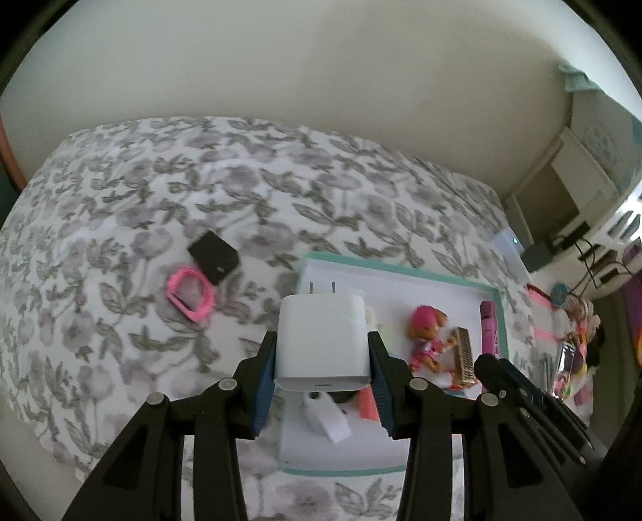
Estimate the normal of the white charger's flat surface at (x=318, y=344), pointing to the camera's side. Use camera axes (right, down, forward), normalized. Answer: [-0.02, -0.65, -0.76]
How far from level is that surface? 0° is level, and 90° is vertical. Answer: 16°.
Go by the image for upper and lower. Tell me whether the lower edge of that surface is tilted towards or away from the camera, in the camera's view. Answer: Towards.
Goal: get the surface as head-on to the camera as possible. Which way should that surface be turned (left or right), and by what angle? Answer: Turn it 2° right.
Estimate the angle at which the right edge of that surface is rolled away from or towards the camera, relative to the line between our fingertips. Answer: 2° towards.
